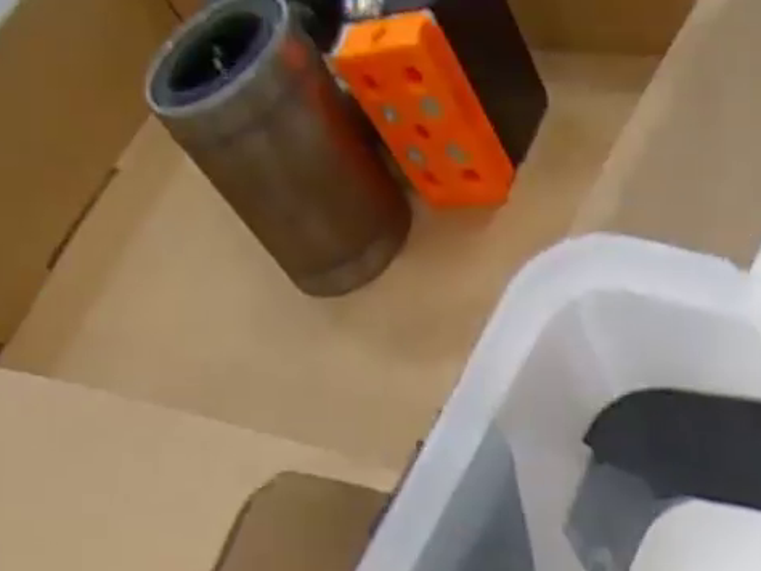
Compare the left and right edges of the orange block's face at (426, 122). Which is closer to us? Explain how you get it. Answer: Normal (right, down, forward): [-0.27, 0.74, -0.62]
Result: right
